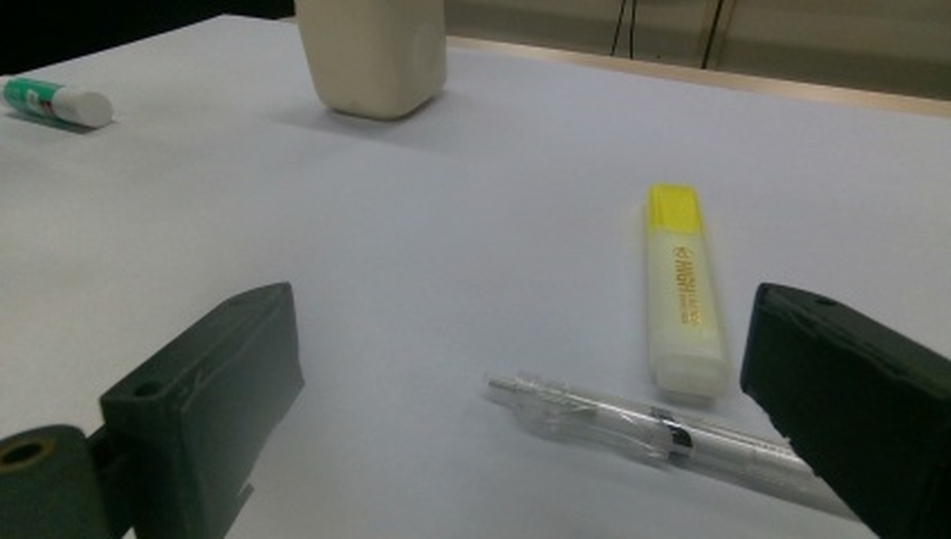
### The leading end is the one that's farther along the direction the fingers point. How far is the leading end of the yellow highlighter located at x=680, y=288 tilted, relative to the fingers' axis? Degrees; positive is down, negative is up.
-23

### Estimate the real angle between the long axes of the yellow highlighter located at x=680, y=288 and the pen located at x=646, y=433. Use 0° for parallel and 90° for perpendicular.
81°.

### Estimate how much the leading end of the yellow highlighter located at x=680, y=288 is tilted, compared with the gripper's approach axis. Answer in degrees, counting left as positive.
-15

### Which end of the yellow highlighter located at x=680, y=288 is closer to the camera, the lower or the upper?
Lower.

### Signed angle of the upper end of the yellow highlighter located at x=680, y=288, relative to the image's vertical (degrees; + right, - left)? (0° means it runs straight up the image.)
-6

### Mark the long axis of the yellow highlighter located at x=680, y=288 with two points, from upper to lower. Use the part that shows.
x=668, y=182 and x=692, y=396

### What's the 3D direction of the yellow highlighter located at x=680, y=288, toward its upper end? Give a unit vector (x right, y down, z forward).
(0.24, -0.63, 0.74)

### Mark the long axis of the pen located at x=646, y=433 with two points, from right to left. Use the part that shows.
x=857, y=494 and x=484, y=387

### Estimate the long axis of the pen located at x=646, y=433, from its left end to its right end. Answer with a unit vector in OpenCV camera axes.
(0.92, 0.18, -0.35)

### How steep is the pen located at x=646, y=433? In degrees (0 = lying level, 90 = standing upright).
3°.

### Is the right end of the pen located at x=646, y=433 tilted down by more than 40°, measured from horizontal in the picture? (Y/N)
N

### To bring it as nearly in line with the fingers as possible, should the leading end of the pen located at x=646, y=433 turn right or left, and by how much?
Turn it right by 67°.

